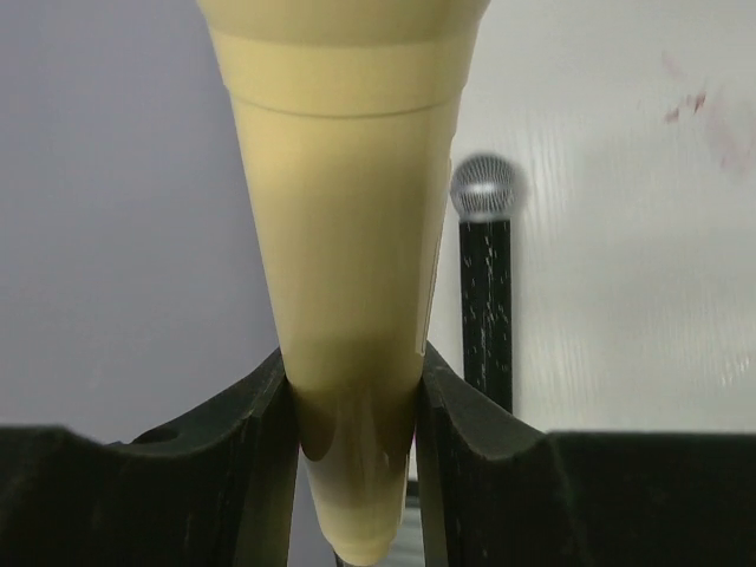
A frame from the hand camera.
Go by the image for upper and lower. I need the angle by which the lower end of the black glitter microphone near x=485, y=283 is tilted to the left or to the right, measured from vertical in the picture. right by 2 degrees
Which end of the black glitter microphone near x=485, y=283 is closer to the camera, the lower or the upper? upper
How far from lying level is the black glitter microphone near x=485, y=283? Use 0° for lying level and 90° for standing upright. 6 degrees
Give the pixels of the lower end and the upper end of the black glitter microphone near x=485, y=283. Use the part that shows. x=489, y=411 and x=480, y=154
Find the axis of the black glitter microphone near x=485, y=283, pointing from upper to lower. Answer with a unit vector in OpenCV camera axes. [0.08, 0.97, 0.22]
